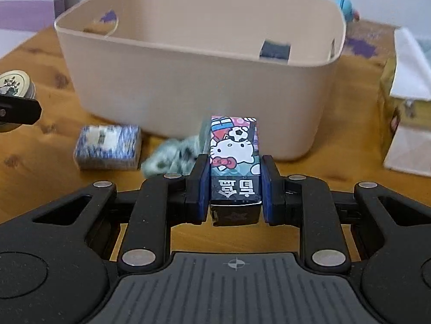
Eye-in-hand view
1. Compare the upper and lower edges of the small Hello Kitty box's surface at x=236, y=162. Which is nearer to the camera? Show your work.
Normal (right, down, forward): (-0.02, -0.43, -0.90)
Result: the lower edge
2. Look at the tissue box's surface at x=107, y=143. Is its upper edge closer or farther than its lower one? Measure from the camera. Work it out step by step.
Normal (right, down, forward): (0.00, -0.67, -0.74)
Result: farther
